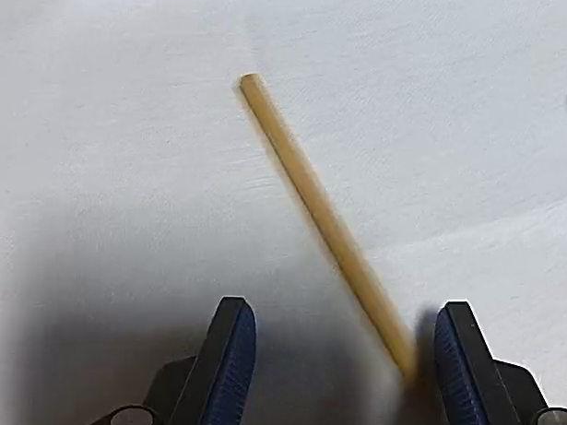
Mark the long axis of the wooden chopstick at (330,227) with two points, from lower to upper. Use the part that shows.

(420,377) and (243,76)

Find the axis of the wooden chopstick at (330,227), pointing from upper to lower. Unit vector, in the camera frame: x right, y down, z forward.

[0.44, 0.80, -0.41]

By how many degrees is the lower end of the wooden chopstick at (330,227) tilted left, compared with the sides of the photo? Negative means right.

-30

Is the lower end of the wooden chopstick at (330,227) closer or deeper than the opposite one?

Closer.

